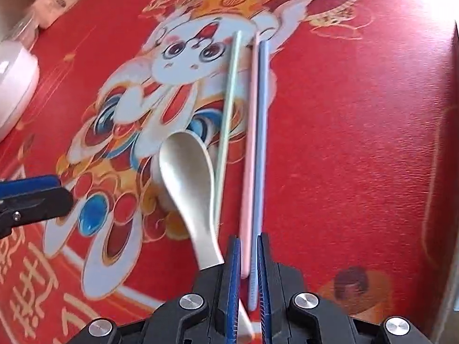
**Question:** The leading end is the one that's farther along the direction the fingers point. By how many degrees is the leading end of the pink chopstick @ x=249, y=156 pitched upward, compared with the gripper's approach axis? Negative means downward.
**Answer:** 48

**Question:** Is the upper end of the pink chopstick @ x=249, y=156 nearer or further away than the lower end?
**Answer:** further away

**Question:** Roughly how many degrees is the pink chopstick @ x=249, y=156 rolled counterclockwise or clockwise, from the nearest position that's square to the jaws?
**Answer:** 4° CW

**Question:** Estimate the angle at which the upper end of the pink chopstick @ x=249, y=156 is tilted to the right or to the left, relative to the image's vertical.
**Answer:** 3° right

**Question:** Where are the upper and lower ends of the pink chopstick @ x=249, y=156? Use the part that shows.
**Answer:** x=255, y=34 and x=243, y=278

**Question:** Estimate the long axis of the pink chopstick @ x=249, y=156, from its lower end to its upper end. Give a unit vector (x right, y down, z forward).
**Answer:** (0.07, -0.88, 0.46)

